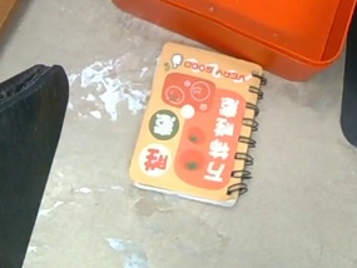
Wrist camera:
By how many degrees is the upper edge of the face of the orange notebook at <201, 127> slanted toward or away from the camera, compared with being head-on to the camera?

away from the camera by 7°

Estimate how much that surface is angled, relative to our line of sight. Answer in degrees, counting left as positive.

-4

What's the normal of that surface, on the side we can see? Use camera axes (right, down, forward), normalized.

x=0.03, y=-0.10, z=-0.99

